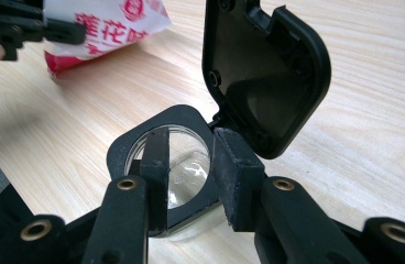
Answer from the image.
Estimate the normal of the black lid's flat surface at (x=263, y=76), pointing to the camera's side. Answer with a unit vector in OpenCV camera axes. x=-0.86, y=0.43, z=-0.28
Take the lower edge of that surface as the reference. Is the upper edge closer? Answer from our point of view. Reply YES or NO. YES
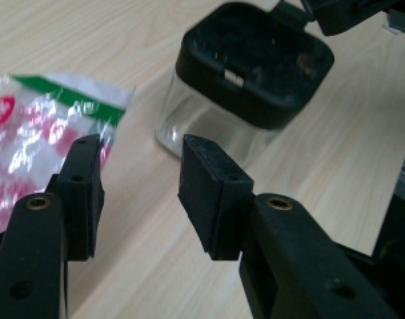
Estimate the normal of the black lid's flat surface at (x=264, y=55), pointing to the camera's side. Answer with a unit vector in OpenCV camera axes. x=0.34, y=-0.50, z=-0.80
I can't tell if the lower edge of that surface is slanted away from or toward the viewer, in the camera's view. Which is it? Toward.
